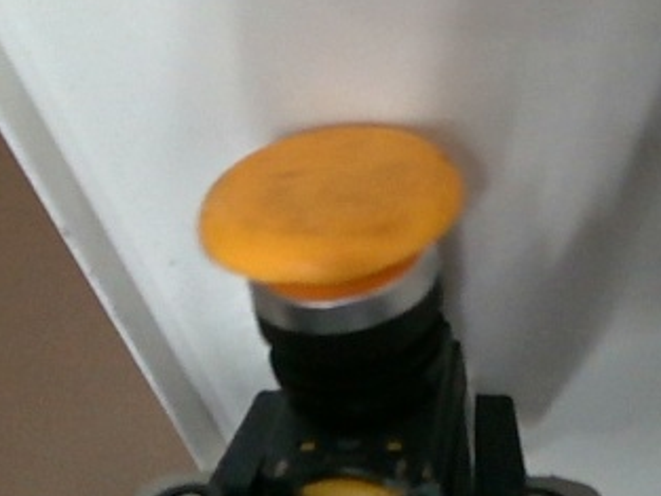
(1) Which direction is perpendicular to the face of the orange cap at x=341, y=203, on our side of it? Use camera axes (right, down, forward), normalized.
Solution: x=-0.11, y=-0.67, z=-0.74
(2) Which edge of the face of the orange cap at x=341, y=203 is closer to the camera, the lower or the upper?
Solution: Lower
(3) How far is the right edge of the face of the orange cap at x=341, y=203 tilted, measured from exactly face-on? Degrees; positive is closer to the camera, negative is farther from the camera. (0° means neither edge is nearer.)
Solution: 8
